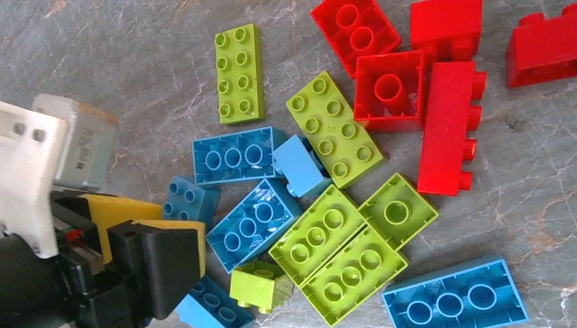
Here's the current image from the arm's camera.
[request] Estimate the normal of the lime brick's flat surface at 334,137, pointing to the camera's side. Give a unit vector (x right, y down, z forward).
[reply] [-0.43, -0.09, -0.90]
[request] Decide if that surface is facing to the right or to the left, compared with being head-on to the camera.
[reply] To the left.
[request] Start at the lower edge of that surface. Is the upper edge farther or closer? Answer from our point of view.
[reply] Farther.
